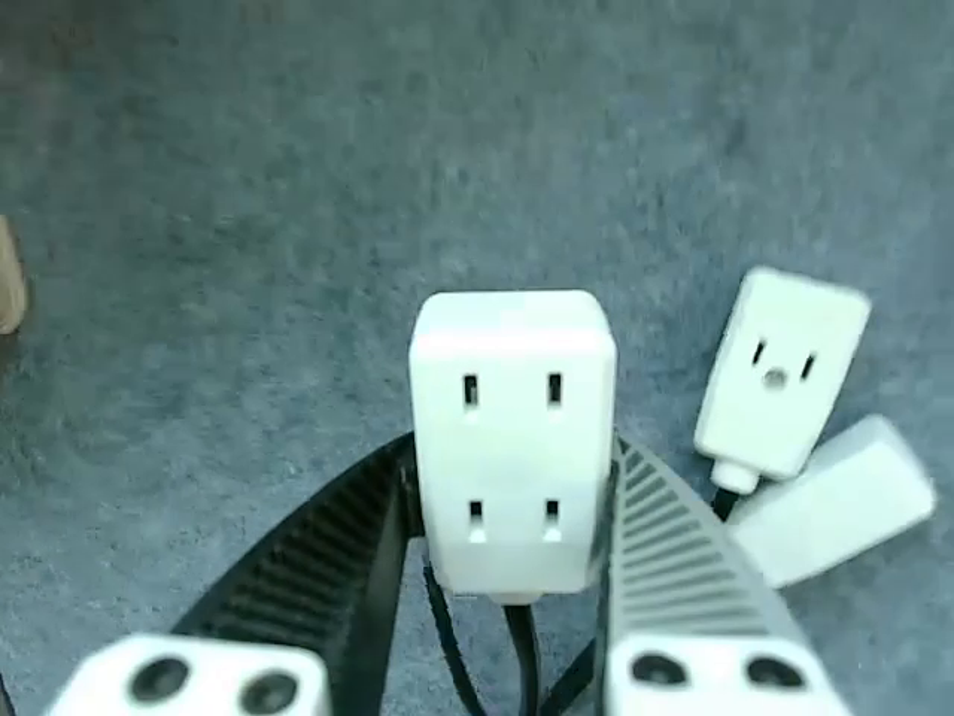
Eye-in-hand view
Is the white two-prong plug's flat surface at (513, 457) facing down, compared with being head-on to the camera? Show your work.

Normal (right, down, forward): [-0.08, 0.41, -0.91]
Result: Yes.

